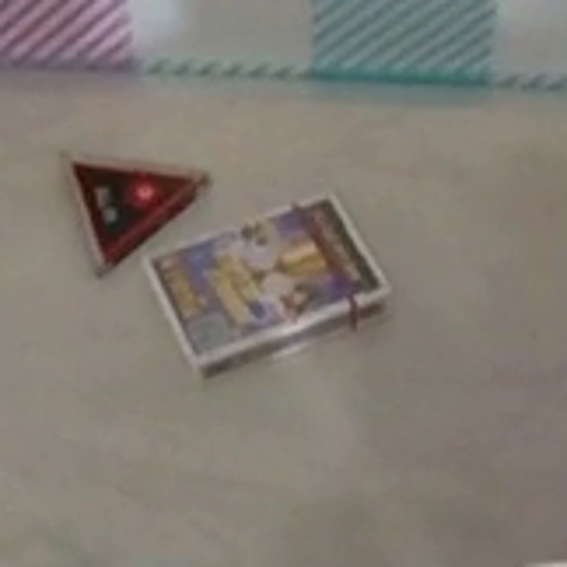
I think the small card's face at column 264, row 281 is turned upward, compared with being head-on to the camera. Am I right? yes
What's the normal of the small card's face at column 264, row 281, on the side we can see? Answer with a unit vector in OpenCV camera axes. (-0.02, -0.58, -0.81)
